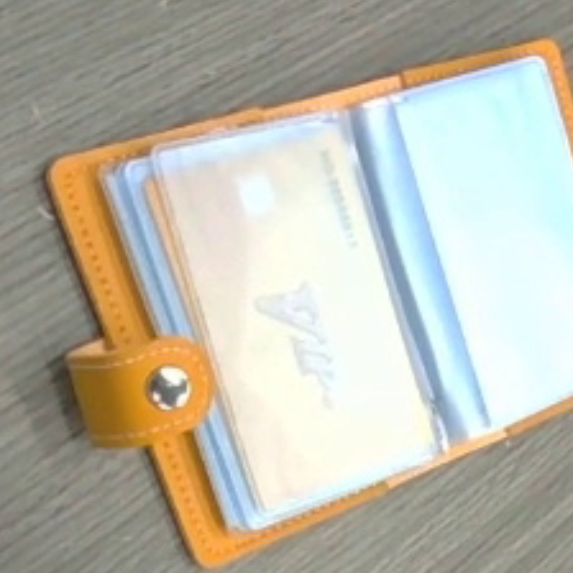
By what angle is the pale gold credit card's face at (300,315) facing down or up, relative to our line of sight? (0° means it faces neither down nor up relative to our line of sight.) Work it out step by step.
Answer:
Normal (right, down, forward): x=0.40, y=-0.12, z=-0.91
Result: 6 degrees up
